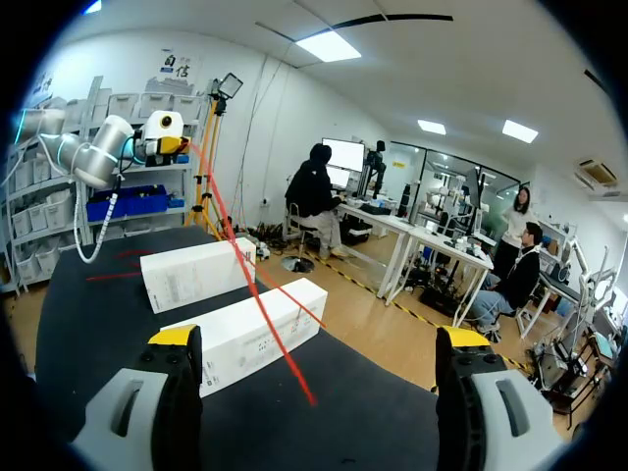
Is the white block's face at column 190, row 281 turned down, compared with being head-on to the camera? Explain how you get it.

Normal (right, down, forward): [0.73, 0.34, -0.60]
Result: Yes

